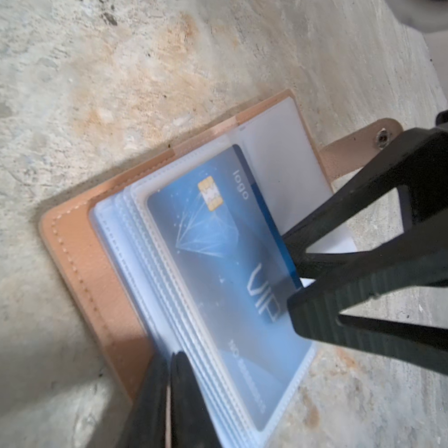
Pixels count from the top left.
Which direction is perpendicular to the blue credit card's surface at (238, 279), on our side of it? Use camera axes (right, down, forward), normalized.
(0.69, -0.16, -0.71)
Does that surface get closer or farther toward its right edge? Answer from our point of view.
Farther
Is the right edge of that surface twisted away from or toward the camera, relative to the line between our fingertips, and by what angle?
32 deg away
